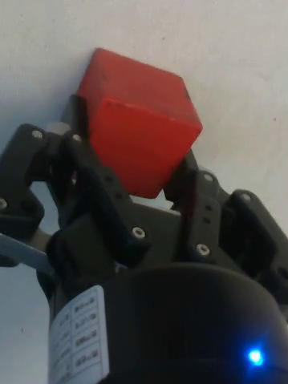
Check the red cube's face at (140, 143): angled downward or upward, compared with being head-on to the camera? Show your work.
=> Normal (right, down, forward): [0.08, 0.65, -0.75]
Result: Down
